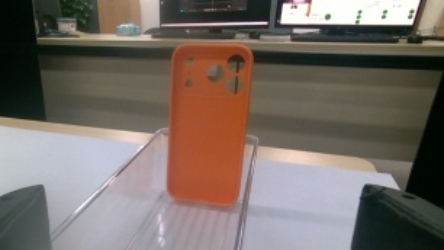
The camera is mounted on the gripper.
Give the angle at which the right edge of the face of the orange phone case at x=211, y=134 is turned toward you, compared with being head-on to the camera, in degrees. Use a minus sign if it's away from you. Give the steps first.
Normal (right, down, forward): (-0.10, 0.09, -0.99)
Result: 7
